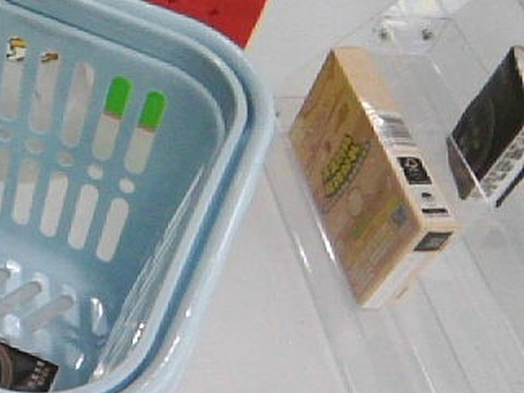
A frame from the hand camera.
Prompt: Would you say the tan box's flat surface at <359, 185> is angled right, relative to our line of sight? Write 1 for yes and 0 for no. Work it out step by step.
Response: Normal (right, down, forward): (-0.90, -0.01, -0.43)
Result: 0

